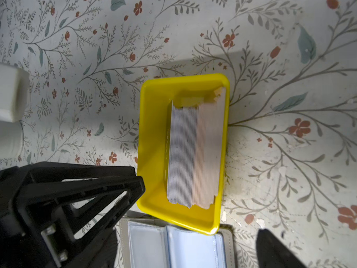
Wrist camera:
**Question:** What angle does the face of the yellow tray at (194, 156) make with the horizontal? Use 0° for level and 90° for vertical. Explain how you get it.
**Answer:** Normal (right, down, forward): x=-0.51, y=0.00, z=-0.86
Up: x=-0.52, y=0.00, z=-0.86
Result: 0°.

